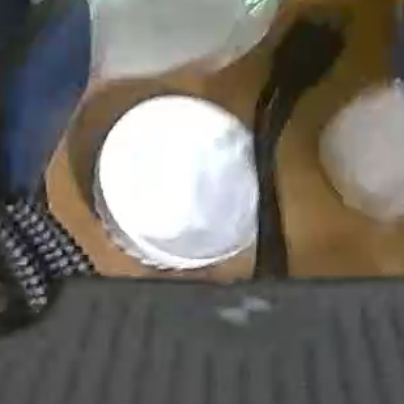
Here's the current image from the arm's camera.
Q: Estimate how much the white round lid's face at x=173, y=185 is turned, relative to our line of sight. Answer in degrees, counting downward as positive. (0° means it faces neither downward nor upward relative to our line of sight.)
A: -8
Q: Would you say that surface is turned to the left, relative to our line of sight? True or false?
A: False
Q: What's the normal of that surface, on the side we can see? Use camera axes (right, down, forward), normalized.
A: [0.39, -0.12, -0.91]
